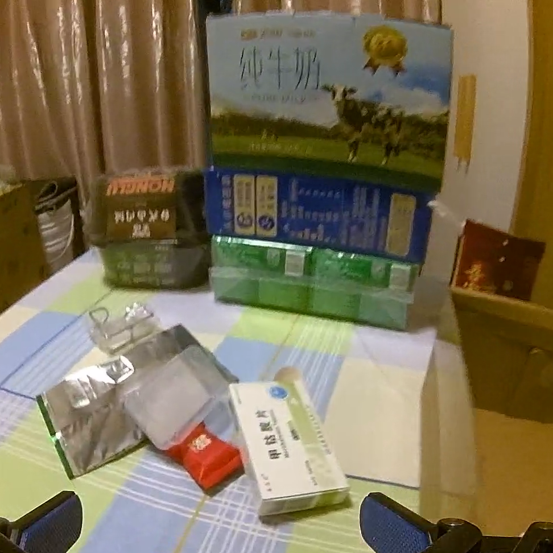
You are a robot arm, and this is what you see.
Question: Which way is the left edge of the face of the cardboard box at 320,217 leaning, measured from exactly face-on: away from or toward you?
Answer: away from me

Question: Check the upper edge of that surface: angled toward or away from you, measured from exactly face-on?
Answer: toward me

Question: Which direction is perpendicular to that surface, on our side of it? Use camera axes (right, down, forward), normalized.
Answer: x=-0.25, y=0.39, z=-0.89

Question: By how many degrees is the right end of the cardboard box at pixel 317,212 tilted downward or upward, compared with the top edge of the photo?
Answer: downward by 8 degrees

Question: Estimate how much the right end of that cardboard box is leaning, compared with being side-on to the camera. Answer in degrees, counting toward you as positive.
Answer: 8

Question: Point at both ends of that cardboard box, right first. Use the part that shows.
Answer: 429,232 and 203,202

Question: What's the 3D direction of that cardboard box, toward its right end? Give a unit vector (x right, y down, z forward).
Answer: x=0.97, y=0.14, z=-0.21

